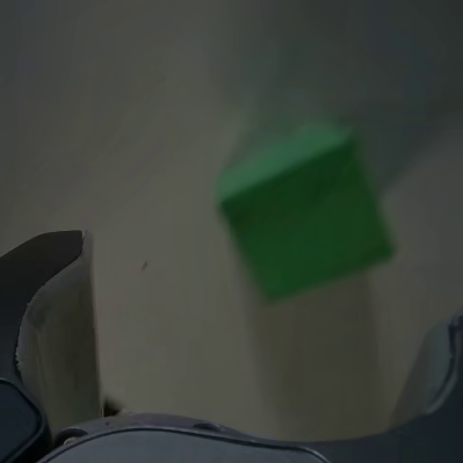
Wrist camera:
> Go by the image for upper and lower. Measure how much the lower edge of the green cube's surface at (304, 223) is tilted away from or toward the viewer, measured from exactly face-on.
18° away from the viewer
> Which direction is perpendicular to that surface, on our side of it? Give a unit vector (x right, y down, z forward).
x=0.06, y=0.32, z=-0.95
